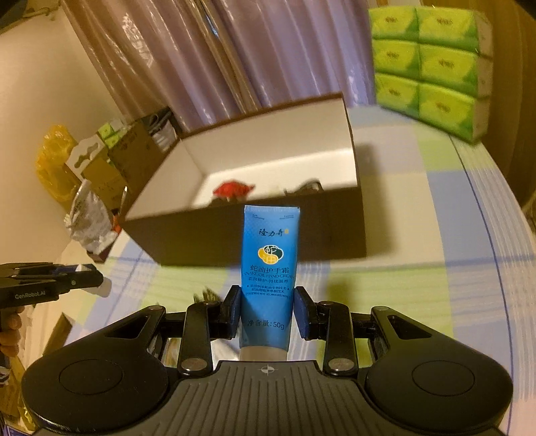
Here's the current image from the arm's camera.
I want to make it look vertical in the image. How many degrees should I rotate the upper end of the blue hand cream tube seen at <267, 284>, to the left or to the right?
turn it left by 1 deg
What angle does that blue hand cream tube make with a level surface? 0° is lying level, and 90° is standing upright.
34 deg
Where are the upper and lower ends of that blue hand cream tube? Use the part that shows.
<268, 206> and <266, 361>
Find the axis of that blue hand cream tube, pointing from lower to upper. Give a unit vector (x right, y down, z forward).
x=0.01, y=-0.99, z=0.14
